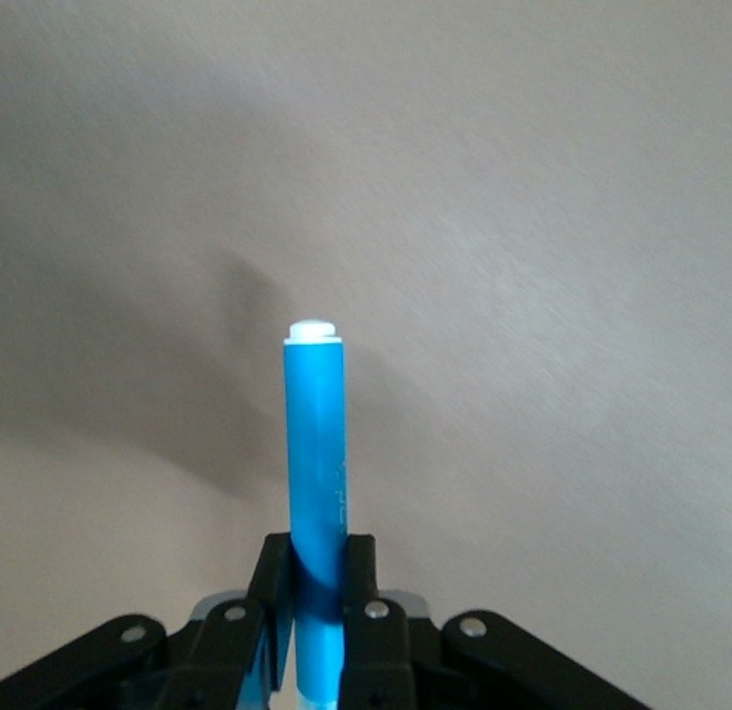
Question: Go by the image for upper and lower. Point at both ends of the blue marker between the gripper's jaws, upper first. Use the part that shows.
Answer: (x=310, y=321) and (x=326, y=709)

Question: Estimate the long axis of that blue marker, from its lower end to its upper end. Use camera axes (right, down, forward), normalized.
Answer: [-0.03, -0.99, -0.13]

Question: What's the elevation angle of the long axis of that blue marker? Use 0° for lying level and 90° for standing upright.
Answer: 7°

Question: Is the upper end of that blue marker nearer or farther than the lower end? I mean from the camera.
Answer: Nearer

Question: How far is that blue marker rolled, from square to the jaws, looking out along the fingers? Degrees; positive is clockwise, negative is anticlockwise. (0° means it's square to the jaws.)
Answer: -1

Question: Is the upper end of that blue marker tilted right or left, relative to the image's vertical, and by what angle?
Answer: 2° left

